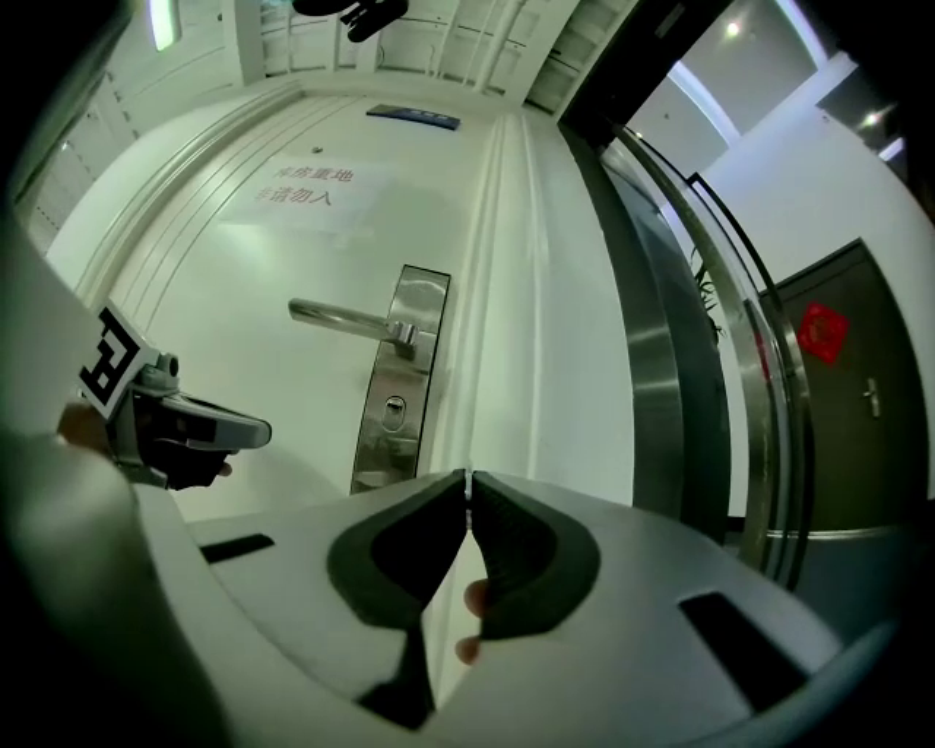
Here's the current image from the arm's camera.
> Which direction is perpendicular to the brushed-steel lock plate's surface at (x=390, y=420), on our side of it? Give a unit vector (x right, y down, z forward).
(0.22, -0.21, -0.95)
